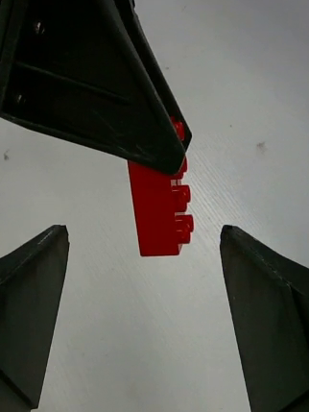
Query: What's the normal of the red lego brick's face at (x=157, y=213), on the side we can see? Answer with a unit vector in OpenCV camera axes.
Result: (-0.11, 0.30, -0.95)
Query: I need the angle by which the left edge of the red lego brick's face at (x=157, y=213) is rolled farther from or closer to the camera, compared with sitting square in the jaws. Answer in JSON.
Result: {"direction": "farther", "degrees": 7}
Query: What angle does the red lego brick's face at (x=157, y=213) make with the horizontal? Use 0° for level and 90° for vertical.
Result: 40 degrees.
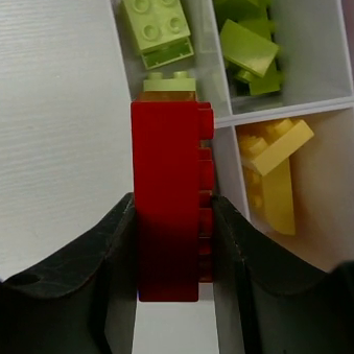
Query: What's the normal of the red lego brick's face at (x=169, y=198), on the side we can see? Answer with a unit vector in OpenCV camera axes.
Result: (-0.02, 0.24, -0.97)
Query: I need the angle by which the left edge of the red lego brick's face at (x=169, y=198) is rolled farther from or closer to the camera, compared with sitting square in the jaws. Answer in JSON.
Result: {"direction": "none", "degrees": 0}
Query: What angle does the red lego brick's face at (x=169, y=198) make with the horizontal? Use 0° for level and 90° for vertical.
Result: 7 degrees.
